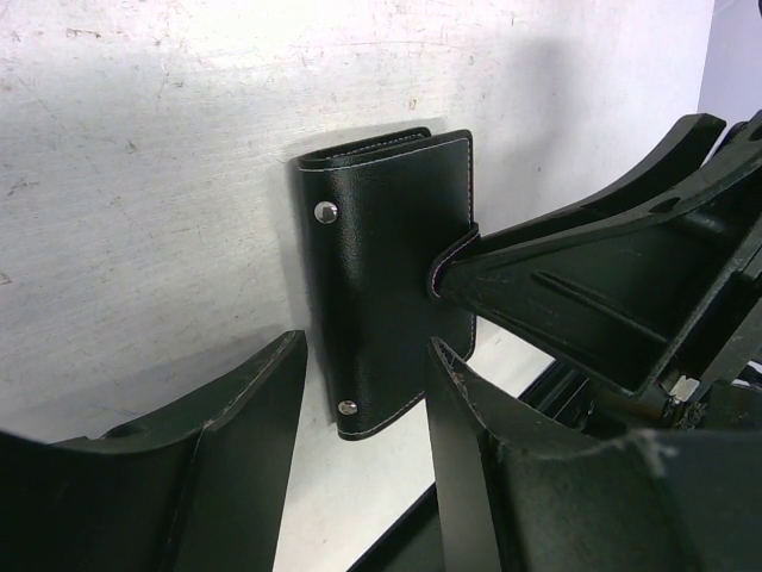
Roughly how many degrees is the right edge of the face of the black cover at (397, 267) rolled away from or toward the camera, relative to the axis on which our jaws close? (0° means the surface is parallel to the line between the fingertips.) 44 deg away
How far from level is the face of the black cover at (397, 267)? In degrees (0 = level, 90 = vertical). 3 deg
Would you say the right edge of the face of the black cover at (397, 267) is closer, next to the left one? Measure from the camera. no
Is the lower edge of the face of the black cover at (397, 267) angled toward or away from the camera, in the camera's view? away
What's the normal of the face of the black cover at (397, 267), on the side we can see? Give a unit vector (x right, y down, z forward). x=0.69, y=0.22, z=-0.69
